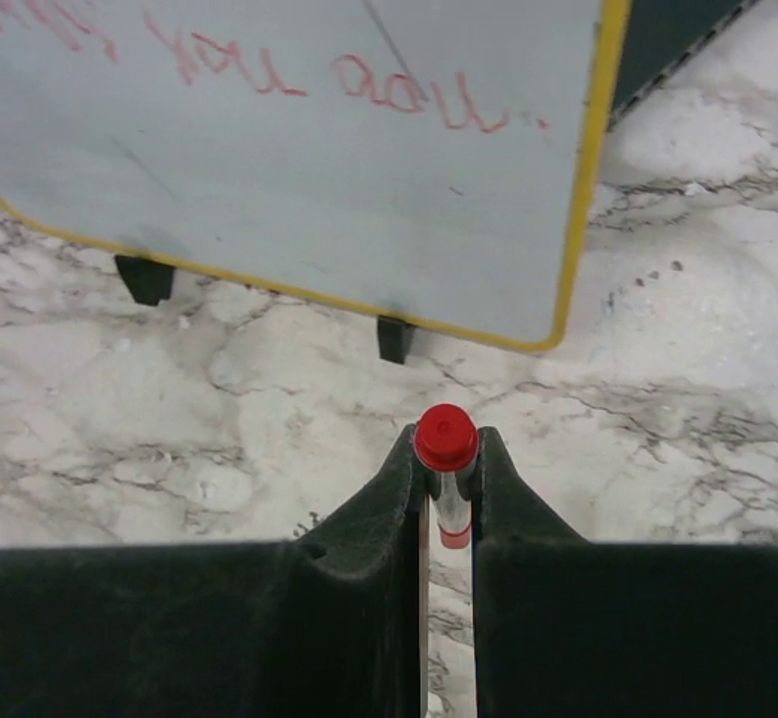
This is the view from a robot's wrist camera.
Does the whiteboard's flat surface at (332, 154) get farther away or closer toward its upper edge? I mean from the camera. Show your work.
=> Normal (right, down, forward): (-0.35, 0.84, -0.40)
Result: Closer.
